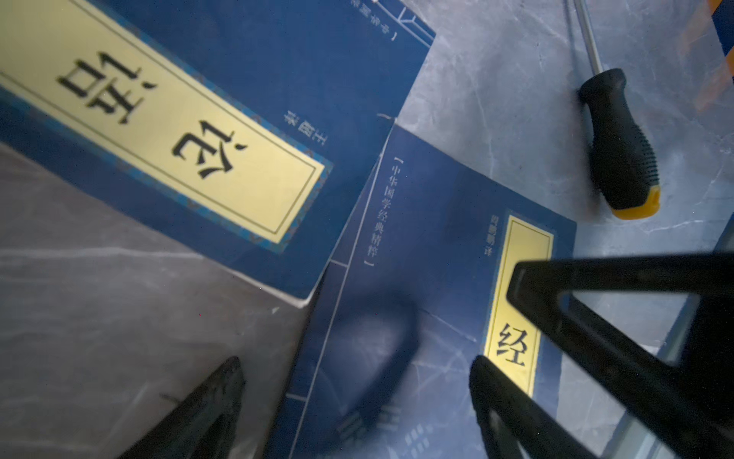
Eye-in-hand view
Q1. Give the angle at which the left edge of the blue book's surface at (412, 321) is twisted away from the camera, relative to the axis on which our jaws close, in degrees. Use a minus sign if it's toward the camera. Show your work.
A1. Normal (right, down, forward): [0.34, -0.07, -0.94]
Line between the fingertips: [1.00, 0.00, 0.05]
Result: -17

